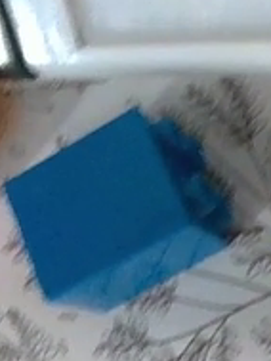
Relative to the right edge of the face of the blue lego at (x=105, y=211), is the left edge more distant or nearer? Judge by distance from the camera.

More distant

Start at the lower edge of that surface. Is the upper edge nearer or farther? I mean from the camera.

Farther

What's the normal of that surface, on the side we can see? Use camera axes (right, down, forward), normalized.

(-0.38, -0.22, -0.90)

